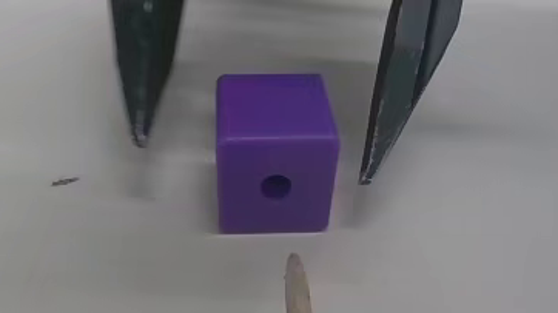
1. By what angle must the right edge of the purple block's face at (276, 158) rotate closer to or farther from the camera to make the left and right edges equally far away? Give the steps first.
Normal (right, down, forward): [0.06, 0.56, -0.82]
Result: turn it 4 degrees closer to the camera
